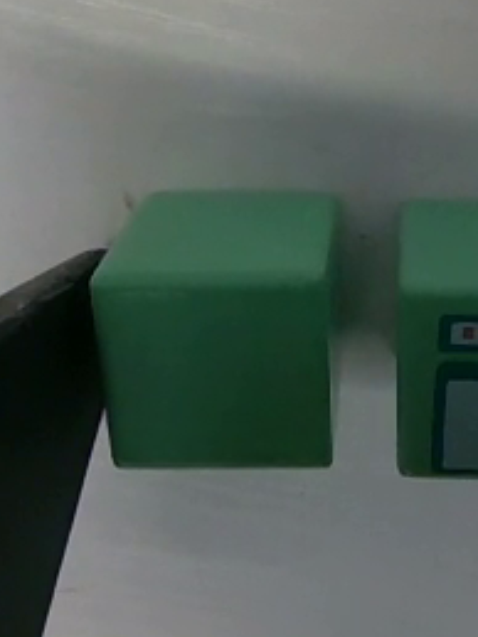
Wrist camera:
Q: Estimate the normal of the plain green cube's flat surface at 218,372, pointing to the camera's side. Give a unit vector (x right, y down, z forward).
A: (-0.11, 0.44, -0.89)
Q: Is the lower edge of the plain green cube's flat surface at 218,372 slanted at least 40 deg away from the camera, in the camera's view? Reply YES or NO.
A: NO
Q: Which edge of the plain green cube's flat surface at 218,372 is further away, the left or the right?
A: left
